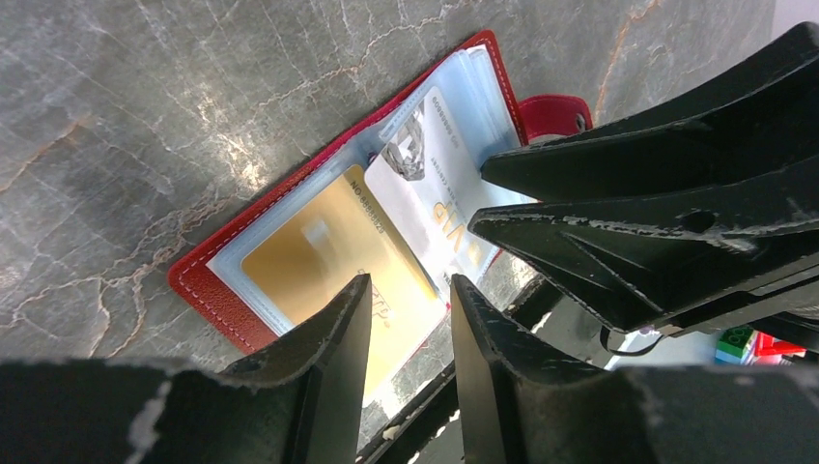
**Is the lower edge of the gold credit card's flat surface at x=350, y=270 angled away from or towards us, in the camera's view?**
away

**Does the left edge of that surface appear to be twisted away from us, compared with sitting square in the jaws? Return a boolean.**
false

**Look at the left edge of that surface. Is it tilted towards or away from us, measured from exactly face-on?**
towards

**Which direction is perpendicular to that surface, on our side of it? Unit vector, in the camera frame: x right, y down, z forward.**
(0.62, 0.23, -0.76)

